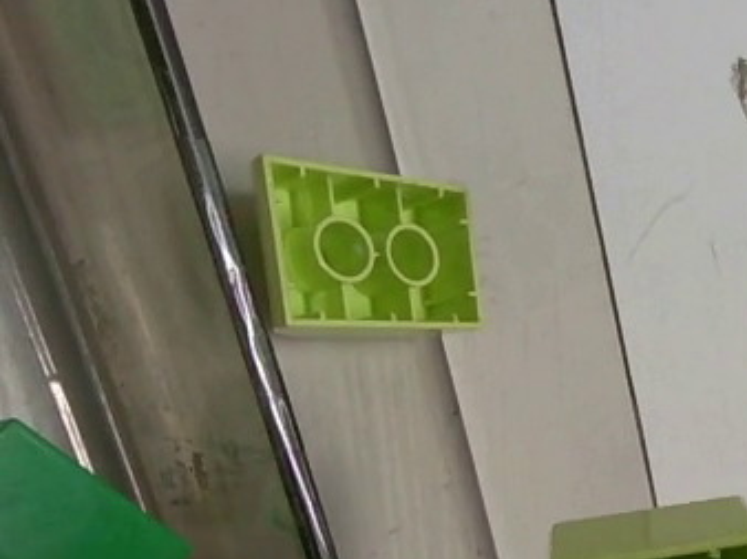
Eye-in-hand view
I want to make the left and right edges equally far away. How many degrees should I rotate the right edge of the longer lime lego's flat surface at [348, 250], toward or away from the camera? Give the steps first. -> Normal (right, down, forward): (0.51, -0.12, -0.85)
Result: turn it toward the camera by 29°
